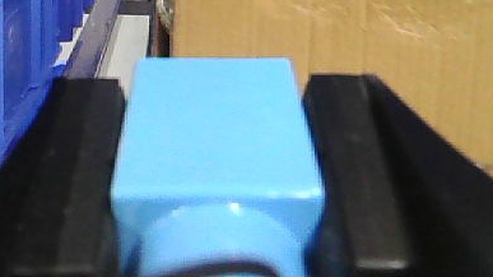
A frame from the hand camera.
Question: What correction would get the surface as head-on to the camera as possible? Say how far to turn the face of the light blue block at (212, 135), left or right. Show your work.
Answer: Normal (right, down, forward): [0.06, -0.79, -0.61]
Result: Turn it left by 3 deg.

